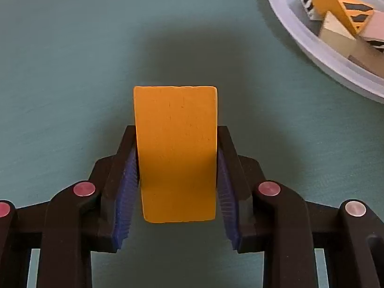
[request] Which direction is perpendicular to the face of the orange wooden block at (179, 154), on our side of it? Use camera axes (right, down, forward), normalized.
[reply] x=0.06, y=0.40, z=-0.92
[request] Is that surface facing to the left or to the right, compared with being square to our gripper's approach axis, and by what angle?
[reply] 0 deg.
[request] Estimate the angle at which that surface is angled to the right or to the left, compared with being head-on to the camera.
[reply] 1 deg right.
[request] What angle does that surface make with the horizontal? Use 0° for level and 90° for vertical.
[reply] 51 deg.
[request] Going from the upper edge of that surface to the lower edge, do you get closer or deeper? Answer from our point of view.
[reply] Deeper.
